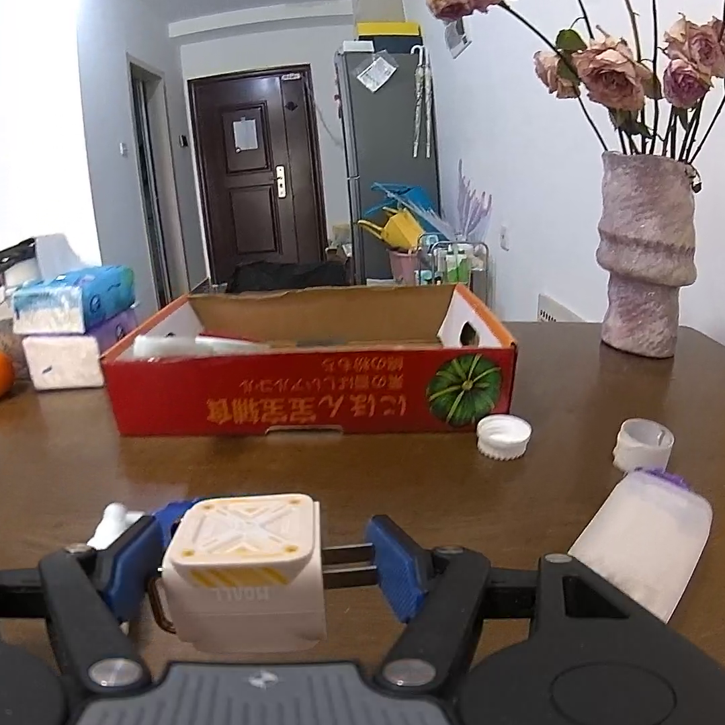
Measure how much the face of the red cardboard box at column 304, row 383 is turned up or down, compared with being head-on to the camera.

Down by 26 degrees.

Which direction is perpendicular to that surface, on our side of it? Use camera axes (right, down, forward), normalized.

x=0.02, y=0.40, z=-0.92

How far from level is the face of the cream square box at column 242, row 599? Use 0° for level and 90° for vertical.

77 degrees.

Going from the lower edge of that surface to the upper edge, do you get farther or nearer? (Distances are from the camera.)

Nearer.

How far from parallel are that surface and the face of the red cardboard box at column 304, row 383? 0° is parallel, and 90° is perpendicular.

19 degrees.

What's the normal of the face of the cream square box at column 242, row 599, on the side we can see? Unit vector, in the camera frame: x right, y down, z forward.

x=0.18, y=0.13, z=-0.98

